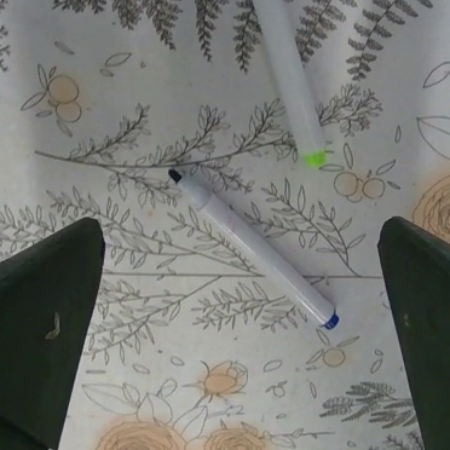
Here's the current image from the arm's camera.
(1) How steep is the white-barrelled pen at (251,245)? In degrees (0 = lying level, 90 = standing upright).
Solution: 1 degree
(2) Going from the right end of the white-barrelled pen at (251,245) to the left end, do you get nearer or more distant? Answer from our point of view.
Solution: nearer
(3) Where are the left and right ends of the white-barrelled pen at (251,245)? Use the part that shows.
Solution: (171,168) and (336,325)
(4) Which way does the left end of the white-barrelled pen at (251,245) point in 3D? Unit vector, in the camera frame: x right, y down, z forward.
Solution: x=-0.70, y=-0.66, z=-0.29
